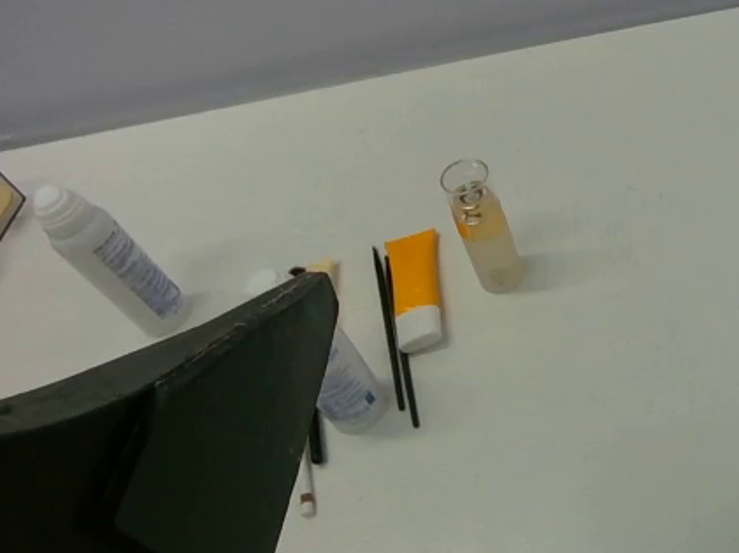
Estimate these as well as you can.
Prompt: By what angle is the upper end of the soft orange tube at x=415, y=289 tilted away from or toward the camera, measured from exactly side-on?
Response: 44 deg away

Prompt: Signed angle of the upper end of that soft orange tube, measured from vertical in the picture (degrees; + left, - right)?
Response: 5

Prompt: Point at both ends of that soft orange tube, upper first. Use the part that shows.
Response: x=410, y=230 and x=420, y=350

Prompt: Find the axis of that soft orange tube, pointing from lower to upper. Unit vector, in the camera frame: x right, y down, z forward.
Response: [-0.02, -0.71, 0.70]

